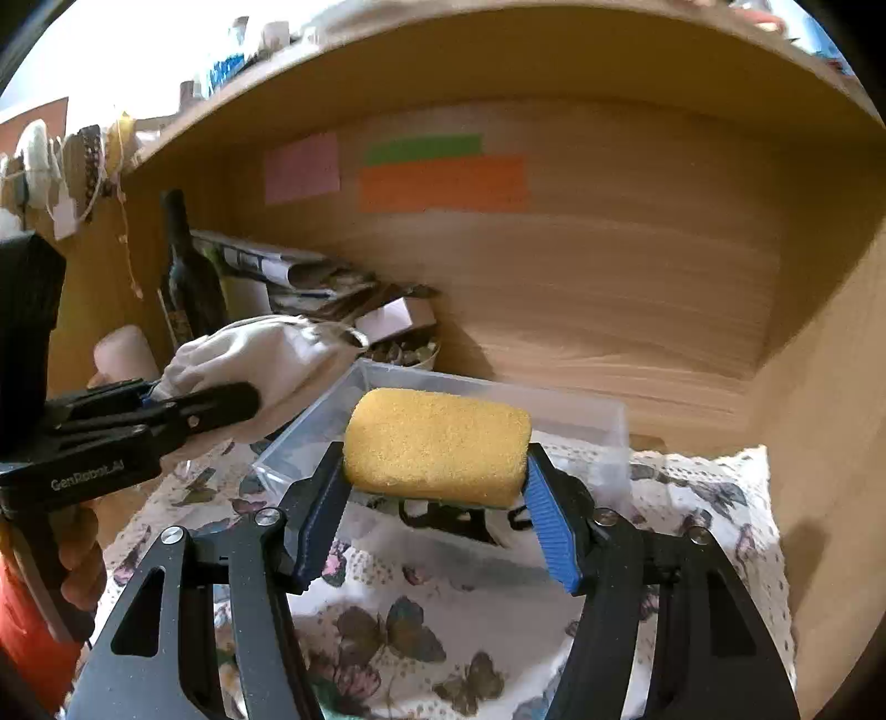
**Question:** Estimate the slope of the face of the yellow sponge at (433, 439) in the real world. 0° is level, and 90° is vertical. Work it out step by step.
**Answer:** Normal (right, down, forward): x=0.11, y=-0.55, z=-0.83
Up: x=-0.05, y=-0.86, z=-0.51
Result: 27 degrees

